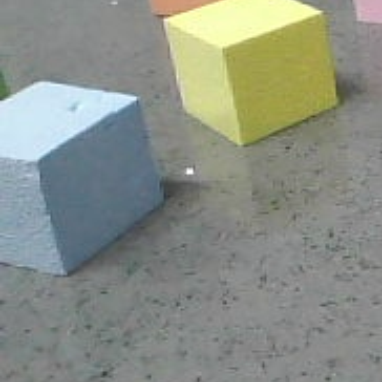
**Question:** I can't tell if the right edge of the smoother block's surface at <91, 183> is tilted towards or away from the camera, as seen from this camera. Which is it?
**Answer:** away

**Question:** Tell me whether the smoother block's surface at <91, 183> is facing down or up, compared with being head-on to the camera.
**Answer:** down

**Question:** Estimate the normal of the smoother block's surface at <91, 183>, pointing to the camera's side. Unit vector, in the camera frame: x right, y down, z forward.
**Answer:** x=0.76, y=0.16, z=-0.63

